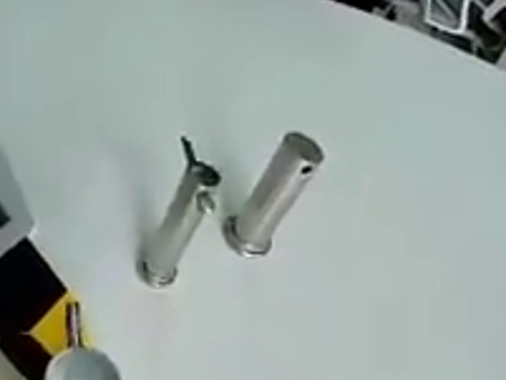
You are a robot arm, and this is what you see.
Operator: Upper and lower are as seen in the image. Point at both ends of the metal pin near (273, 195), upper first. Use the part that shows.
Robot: (309, 138) and (235, 251)
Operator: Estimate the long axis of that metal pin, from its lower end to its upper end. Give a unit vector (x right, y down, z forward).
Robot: x=0.43, y=-0.68, z=-0.59
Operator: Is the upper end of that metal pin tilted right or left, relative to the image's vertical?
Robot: Right.
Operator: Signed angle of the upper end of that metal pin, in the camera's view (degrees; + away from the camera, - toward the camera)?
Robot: -36
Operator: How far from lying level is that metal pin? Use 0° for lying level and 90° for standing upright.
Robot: 88°.
